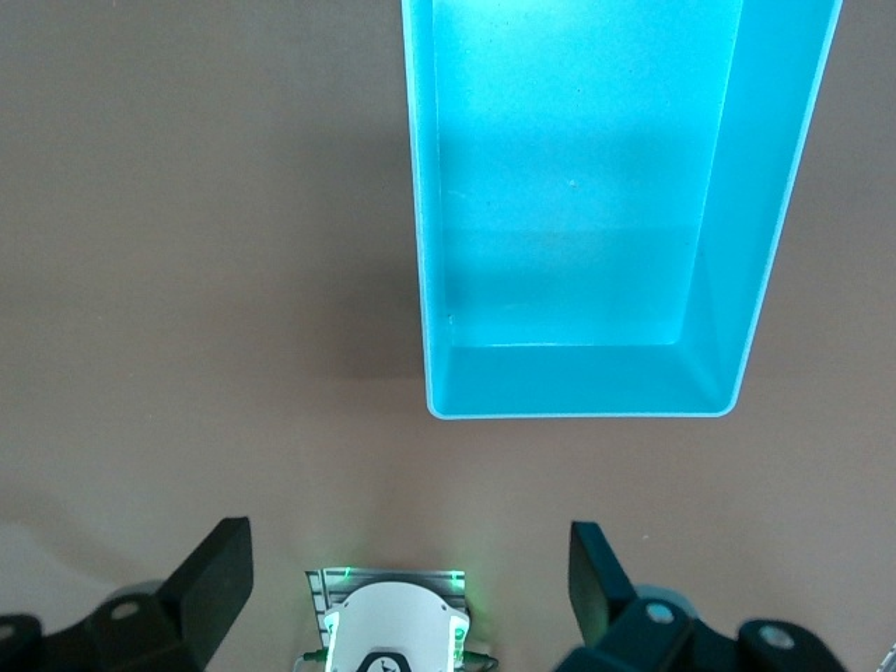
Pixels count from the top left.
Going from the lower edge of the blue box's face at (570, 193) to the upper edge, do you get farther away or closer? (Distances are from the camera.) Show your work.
Normal (right, down, forward): [-0.05, 0.47, -0.88]
Result: Closer

